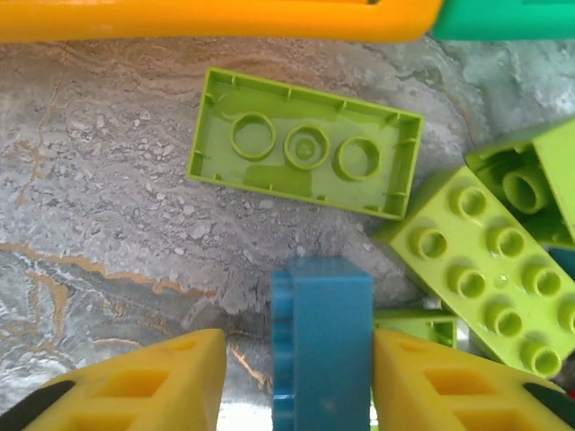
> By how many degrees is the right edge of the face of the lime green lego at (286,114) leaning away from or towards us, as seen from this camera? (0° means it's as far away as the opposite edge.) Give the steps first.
Normal (right, down, forward): x=0.06, y=0.12, z=-0.99
Result: Away by 3 degrees
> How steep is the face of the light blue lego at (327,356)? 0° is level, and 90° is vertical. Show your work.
Normal (right, down, forward): x=0.02, y=0.02, z=-1.00
Up: x=0.07, y=0.04, z=-1.00
Result: 3 degrees
